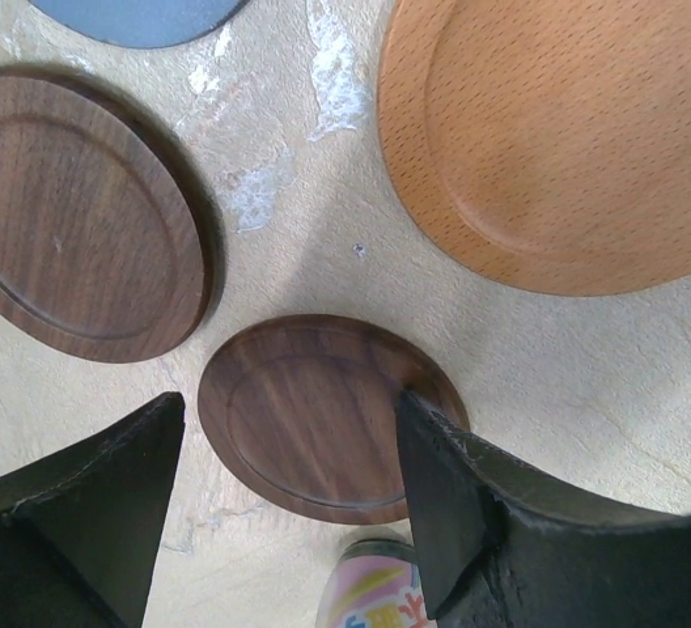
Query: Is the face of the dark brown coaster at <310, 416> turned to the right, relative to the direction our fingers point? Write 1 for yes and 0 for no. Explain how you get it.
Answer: Normal (right, down, forward): (-0.18, 0.53, -0.83)
Fingers: (-0.04, -0.73, 0.68)
Result: 0
